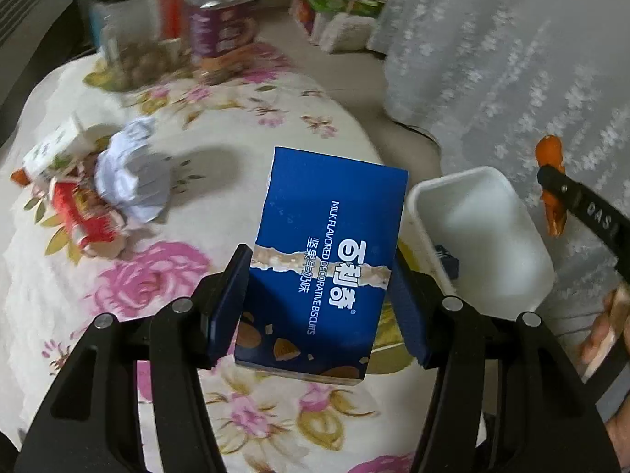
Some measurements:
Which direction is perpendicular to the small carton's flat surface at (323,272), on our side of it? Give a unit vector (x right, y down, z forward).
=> [-0.01, -0.06, -1.00]
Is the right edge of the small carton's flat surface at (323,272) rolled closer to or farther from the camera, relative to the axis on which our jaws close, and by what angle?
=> Closer by 1 degree.
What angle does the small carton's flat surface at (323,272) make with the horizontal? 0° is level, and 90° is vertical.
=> 23 degrees.
